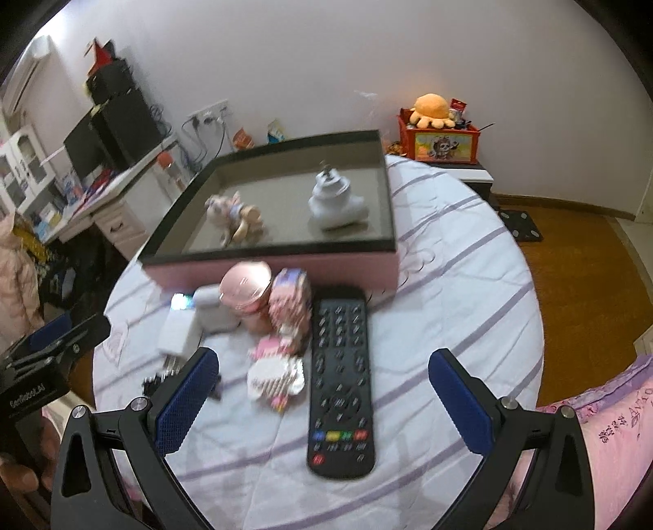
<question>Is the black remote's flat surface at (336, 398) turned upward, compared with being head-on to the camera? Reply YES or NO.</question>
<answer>YES</answer>
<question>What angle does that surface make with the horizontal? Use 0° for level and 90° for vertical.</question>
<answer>1 deg</answer>
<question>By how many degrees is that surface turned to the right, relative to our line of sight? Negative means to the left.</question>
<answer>-9</answer>
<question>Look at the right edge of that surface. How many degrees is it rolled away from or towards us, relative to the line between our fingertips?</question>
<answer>Towards by 12 deg</answer>
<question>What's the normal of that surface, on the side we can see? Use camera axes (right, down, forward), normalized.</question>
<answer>(-0.18, -0.63, -0.75)</answer>
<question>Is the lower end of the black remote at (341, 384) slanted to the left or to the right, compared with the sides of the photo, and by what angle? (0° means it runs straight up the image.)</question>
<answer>0 deg</answer>
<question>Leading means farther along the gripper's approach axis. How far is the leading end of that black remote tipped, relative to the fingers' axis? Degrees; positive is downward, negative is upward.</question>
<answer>-39</answer>
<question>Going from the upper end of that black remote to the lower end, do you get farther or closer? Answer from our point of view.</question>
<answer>Closer</answer>
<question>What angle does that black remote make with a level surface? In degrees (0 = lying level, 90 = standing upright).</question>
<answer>1 deg</answer>
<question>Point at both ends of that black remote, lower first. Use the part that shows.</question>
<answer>(339, 480) and (340, 286)</answer>
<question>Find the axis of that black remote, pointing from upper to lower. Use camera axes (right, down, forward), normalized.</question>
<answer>(-0.02, 0.77, -0.64)</answer>
